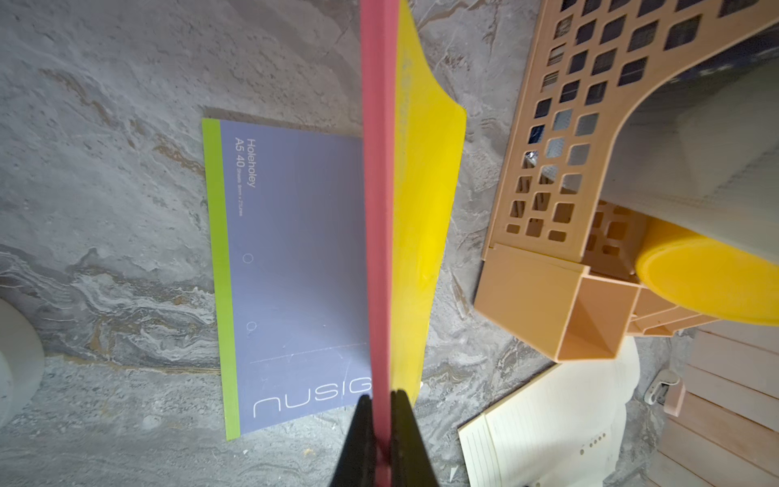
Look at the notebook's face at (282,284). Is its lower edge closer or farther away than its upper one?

farther away

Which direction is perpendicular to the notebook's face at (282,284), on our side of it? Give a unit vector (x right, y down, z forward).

[0.41, 0.17, -0.90]

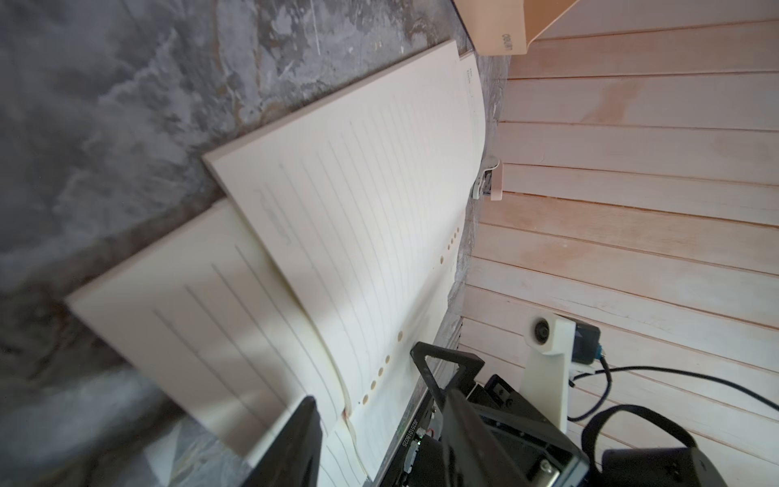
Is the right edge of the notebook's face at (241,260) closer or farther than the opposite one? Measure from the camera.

farther

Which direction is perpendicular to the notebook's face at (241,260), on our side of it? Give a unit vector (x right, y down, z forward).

[0.84, 0.13, -0.53]

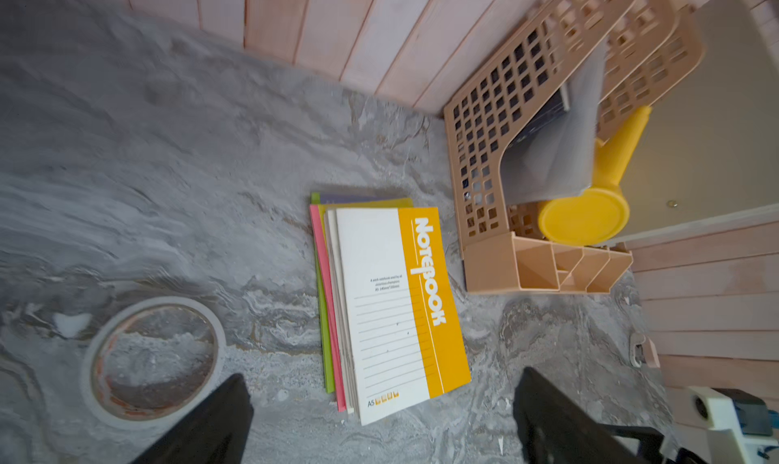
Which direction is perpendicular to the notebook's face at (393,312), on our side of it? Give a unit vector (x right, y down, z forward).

[0.46, -0.21, -0.86]

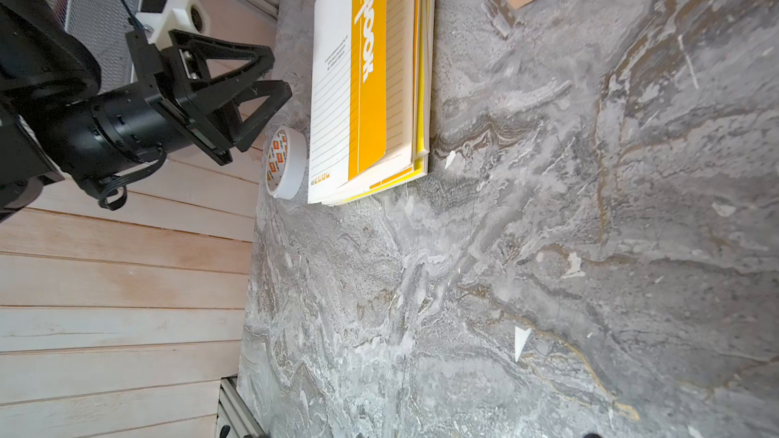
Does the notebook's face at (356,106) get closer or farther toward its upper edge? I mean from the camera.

farther

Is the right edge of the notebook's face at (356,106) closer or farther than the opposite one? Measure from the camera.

closer

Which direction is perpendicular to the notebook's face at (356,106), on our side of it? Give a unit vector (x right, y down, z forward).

[-0.78, -0.14, -0.61]

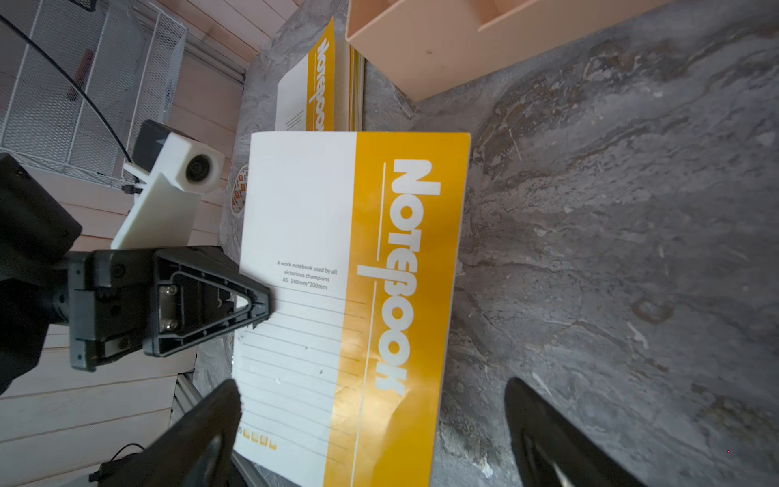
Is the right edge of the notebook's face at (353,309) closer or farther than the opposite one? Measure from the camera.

closer

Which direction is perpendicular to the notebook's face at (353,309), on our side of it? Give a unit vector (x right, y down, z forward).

[-0.31, 0.00, -0.95]

